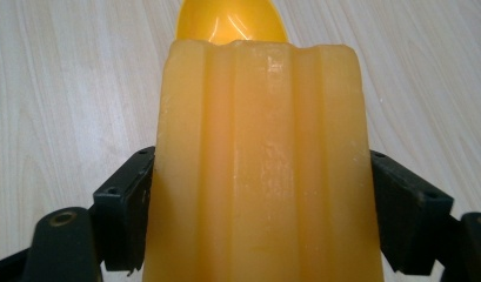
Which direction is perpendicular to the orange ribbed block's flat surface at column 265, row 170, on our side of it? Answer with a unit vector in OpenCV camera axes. [0.04, -0.21, -0.98]
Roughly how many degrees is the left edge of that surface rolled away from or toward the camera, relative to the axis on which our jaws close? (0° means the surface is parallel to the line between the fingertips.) 0 degrees
